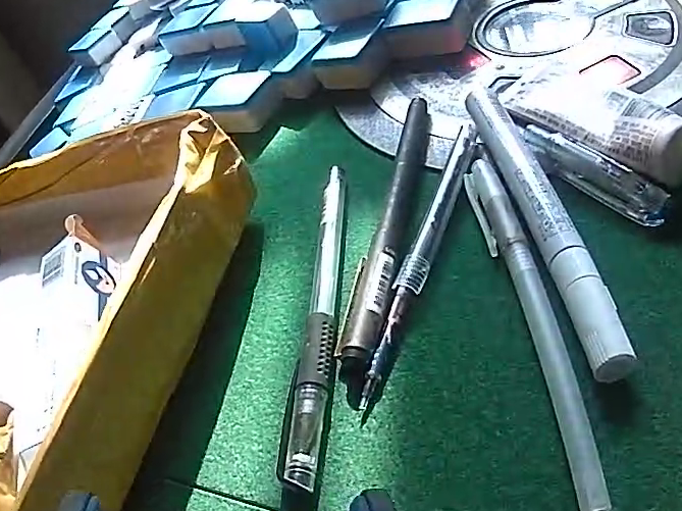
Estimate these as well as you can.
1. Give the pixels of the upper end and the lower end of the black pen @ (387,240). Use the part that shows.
(426,100) and (344,380)
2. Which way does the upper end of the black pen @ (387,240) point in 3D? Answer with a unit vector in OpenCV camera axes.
(0.26, -0.74, 0.62)
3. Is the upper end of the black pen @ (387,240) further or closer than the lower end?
Further
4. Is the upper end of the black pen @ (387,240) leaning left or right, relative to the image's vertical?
Right
